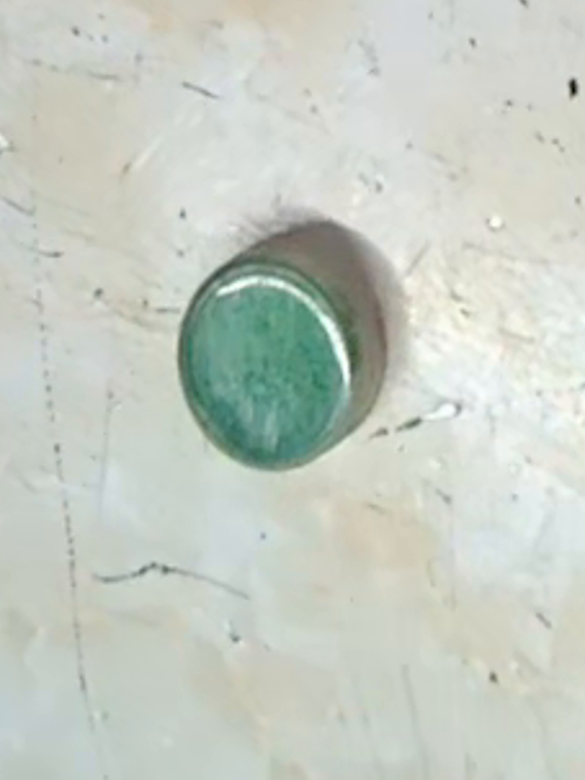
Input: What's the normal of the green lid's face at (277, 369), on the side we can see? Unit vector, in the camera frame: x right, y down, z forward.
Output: (-0.43, 0.27, -0.86)
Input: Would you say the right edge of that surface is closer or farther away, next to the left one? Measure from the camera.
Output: closer
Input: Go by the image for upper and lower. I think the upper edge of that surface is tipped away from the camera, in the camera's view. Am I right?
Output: no
